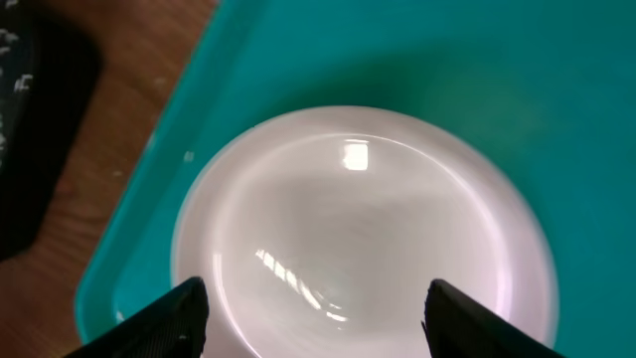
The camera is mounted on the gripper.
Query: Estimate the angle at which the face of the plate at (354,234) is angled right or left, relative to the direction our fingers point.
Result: 11 deg left
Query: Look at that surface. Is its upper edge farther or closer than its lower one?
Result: closer
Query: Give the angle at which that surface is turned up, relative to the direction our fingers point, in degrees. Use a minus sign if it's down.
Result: 14
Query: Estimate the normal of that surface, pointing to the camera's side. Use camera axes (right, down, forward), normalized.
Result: (-0.18, 0.18, -0.97)
